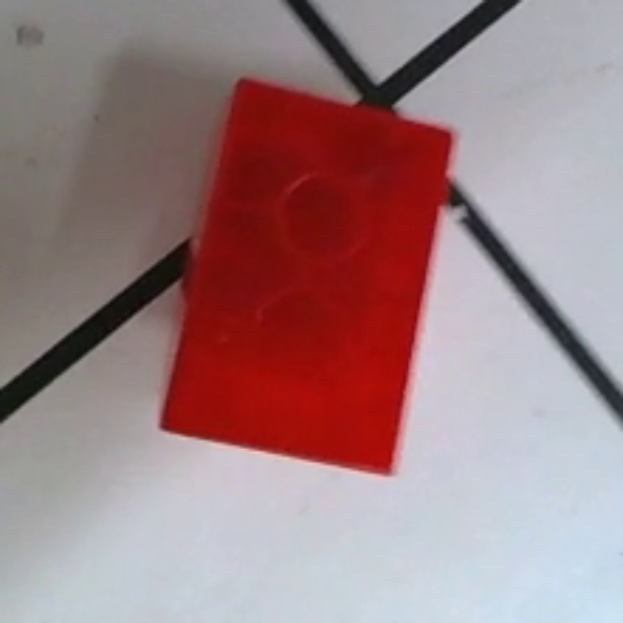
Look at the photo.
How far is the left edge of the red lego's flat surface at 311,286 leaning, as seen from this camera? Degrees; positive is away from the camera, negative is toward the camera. -11
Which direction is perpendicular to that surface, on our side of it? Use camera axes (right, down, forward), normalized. x=0.19, y=0.02, z=-0.98
